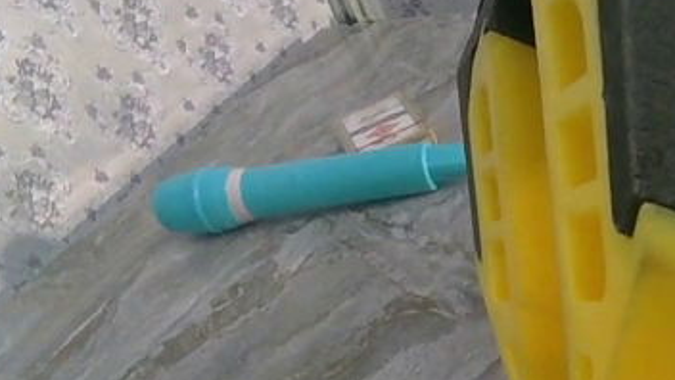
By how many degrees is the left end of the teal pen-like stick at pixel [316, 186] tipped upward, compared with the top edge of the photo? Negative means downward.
-9
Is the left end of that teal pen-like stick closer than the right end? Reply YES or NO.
NO
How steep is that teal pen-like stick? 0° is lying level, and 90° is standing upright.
3 deg
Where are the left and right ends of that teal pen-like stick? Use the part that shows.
[155, 212] and [465, 161]
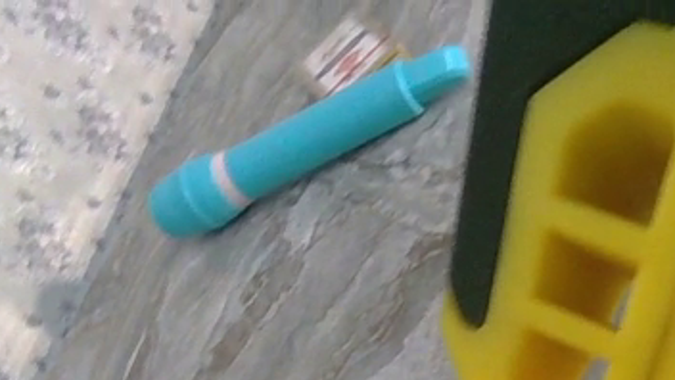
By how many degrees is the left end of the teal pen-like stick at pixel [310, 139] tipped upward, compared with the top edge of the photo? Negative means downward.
-28
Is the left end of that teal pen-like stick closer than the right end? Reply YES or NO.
NO
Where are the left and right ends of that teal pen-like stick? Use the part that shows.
[156, 221] and [467, 57]
